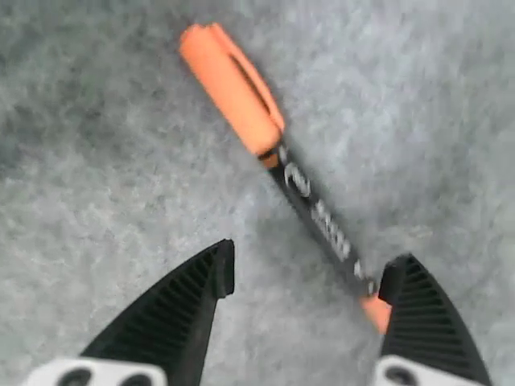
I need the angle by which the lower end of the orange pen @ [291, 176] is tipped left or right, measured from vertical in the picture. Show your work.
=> Ends: lower [389, 329]; upper [194, 23]
Result: Right by 32 degrees
